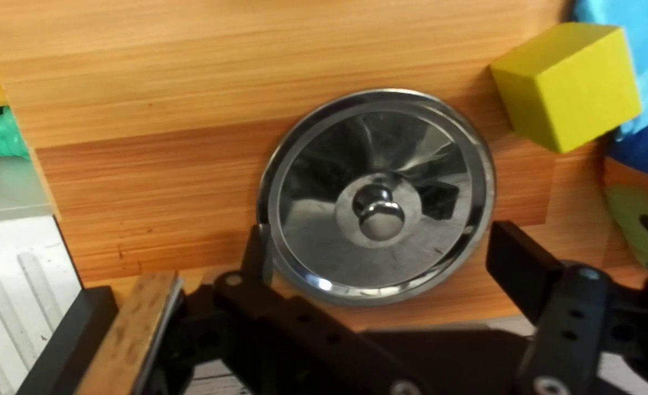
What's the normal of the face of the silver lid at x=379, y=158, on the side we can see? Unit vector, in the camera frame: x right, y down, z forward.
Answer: [0.08, 0.39, -0.92]
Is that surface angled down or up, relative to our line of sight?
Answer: Down.
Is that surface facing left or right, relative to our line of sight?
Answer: Right.
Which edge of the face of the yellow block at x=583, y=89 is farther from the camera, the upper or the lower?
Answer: The lower edge.
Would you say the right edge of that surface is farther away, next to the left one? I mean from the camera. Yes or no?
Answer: Yes.
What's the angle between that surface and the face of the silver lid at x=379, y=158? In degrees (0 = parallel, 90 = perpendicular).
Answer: 1 deg.
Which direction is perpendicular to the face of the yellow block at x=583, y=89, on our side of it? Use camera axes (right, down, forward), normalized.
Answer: [0.07, 0.38, -0.92]
